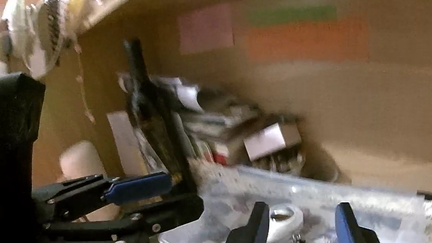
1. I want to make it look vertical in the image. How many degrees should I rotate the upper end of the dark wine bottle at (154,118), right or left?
Turn it 23° right.
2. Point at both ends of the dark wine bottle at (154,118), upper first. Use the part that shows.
(126,39) and (192,193)
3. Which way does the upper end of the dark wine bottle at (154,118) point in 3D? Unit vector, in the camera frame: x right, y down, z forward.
(-0.38, -0.90, -0.21)
